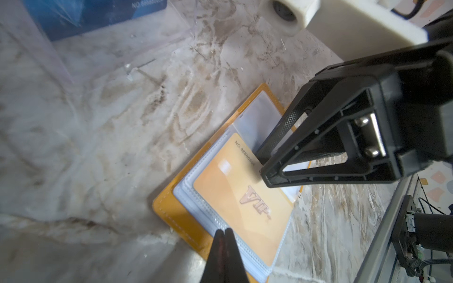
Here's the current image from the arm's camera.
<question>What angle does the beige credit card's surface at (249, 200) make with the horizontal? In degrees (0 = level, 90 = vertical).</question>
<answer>2°.</answer>
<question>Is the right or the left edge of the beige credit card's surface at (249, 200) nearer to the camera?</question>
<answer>The left edge.</answer>
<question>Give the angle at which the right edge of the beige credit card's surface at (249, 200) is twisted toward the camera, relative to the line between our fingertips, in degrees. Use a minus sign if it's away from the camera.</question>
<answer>-29</answer>
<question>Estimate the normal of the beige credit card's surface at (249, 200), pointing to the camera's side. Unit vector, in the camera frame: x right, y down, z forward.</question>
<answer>(0.51, -0.27, -0.81)</answer>
